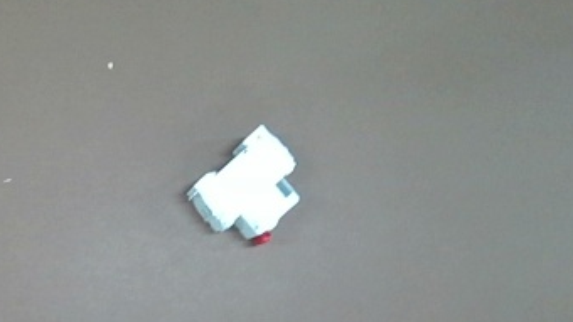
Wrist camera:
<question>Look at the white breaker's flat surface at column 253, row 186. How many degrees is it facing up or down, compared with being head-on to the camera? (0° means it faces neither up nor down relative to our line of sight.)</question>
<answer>Up by 10 deg.</answer>
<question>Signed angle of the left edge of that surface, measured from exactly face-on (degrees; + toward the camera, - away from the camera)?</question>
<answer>16</answer>
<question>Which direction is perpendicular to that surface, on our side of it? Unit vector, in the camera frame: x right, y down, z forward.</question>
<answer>x=0.31, y=-0.20, z=-0.93</answer>
